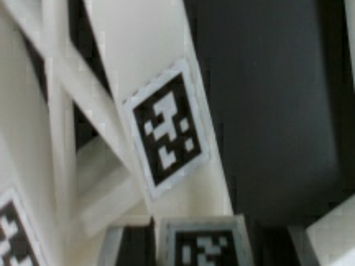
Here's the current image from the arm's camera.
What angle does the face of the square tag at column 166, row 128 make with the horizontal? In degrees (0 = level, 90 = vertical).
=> 1 deg
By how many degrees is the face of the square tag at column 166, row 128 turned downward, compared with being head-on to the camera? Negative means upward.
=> 22
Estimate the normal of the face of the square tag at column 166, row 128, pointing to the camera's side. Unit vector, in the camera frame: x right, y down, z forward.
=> (0.03, 0.39, -0.92)
